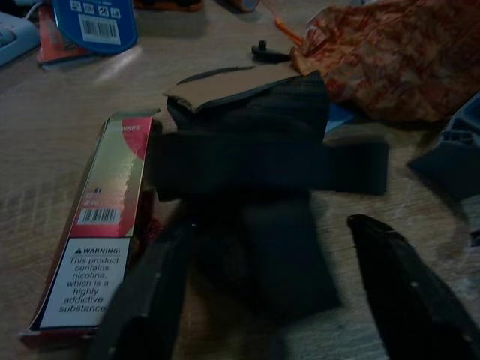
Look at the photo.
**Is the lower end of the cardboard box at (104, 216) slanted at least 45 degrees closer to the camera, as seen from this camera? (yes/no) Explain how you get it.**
Ends: lower (66, 349); upper (137, 103)
Axis, upper to lower (right, down, forward): [0.04, 0.76, -0.65]
Result: no

